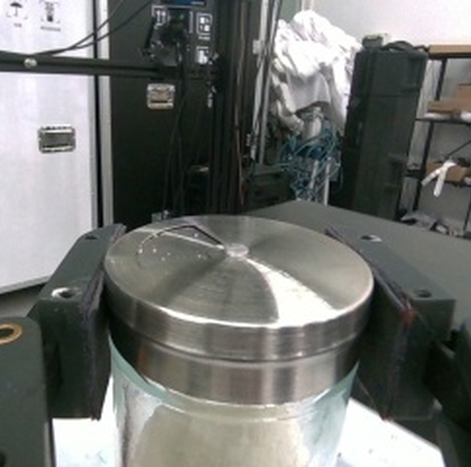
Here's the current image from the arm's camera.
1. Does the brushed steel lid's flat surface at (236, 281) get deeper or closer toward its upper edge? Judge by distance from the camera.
Deeper
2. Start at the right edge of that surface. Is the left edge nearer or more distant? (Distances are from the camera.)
Nearer
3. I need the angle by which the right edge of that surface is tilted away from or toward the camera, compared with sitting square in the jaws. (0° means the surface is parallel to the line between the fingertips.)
Away from the camera by 1°
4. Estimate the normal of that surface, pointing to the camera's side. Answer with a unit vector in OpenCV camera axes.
(0.08, -0.92, -0.38)
